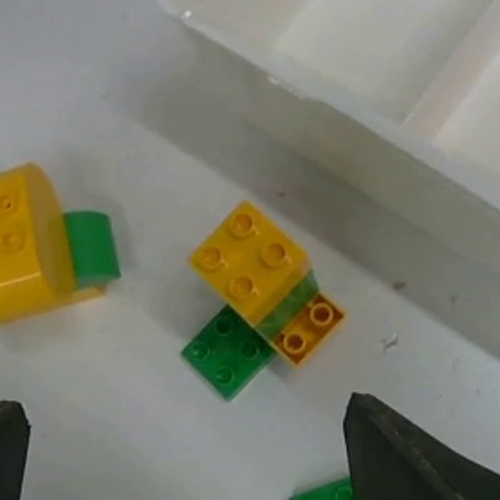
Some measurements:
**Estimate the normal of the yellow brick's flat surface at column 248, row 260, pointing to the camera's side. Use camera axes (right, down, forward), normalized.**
x=-0.13, y=-0.19, z=-0.97

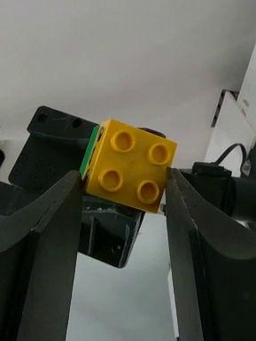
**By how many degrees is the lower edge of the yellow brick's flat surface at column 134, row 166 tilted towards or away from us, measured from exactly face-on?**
2° away

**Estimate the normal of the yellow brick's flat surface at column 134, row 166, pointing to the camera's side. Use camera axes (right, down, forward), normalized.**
x=0.11, y=0.04, z=-0.99

